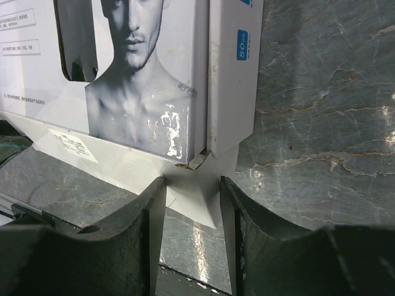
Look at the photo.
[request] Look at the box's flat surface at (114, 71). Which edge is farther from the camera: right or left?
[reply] The left edge
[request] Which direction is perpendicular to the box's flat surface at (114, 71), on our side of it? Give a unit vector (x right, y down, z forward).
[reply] [-0.57, 0.17, -0.81]
